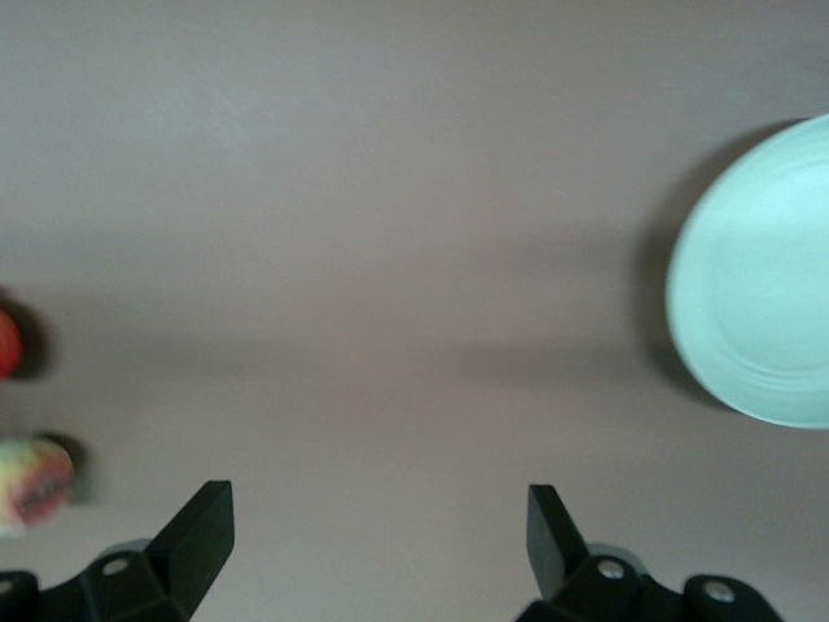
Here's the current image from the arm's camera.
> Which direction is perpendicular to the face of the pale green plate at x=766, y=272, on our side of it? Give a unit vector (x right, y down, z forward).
(-0.07, 0.24, -0.97)
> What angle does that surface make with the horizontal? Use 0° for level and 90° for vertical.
2 degrees.
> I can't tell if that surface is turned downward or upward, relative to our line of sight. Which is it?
Down.
